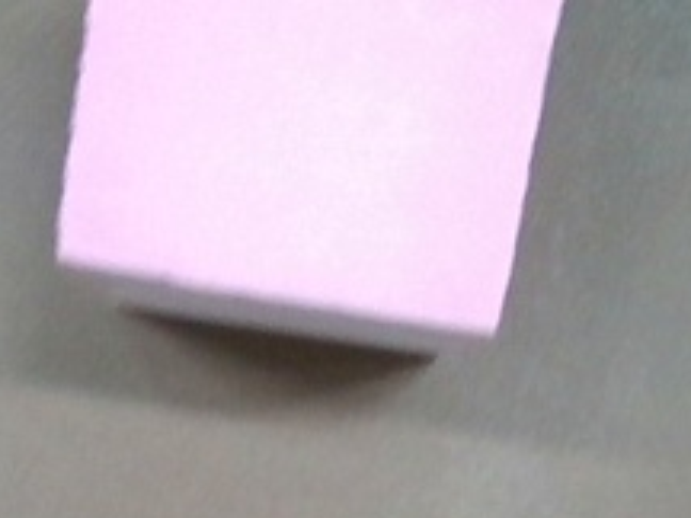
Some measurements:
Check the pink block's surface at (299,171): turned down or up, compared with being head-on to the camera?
Up.
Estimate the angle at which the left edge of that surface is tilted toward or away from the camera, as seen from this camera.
Toward the camera by 1°.
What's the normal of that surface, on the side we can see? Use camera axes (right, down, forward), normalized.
(0.06, -0.08, -0.99)
